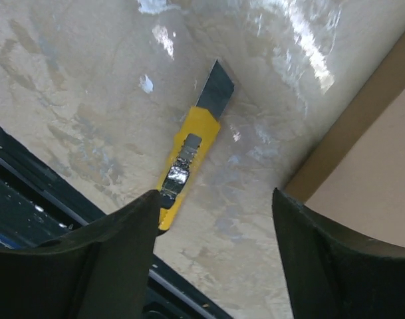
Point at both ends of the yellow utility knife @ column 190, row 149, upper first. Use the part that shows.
column 226, row 65 and column 155, row 232

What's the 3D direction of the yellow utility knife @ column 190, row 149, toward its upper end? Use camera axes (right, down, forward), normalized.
(0.37, -0.81, -0.45)

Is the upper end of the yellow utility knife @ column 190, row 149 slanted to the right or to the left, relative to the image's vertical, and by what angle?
right by 23 degrees

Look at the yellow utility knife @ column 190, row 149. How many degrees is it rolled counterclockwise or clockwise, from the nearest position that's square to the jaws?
CW by 25 degrees

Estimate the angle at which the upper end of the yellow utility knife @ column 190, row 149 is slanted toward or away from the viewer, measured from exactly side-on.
toward by 29 degrees

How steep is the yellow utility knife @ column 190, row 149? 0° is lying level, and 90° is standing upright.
5 degrees

